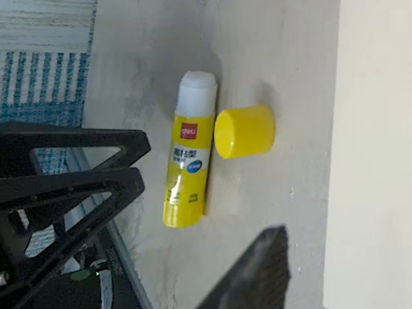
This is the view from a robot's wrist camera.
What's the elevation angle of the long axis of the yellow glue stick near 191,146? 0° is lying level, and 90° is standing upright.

2 degrees

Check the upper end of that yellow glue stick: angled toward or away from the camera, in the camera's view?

toward the camera

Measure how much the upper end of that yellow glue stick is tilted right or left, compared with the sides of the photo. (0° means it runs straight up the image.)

7 degrees right

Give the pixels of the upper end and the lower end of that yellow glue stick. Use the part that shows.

200,71 and 180,228

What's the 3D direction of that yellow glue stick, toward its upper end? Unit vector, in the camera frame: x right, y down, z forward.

(0.07, -0.95, -0.29)

